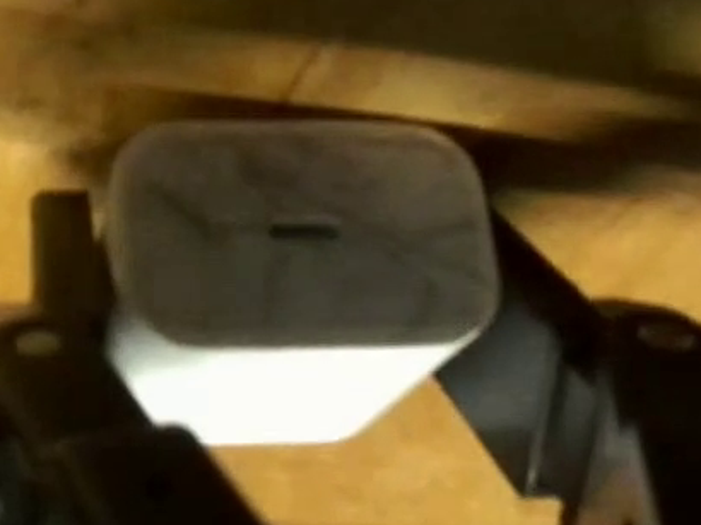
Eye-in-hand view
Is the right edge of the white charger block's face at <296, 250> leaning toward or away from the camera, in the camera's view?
Away
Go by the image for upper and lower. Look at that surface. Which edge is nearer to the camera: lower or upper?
Lower
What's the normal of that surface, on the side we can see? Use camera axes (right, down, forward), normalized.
[0.22, -0.24, -0.94]
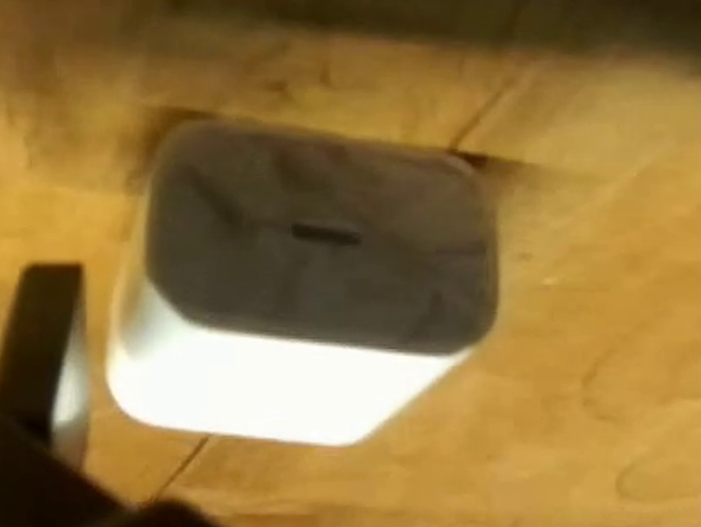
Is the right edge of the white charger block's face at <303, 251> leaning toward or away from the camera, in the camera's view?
Away
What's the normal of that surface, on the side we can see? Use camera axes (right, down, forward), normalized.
[0.22, -0.38, -0.90]
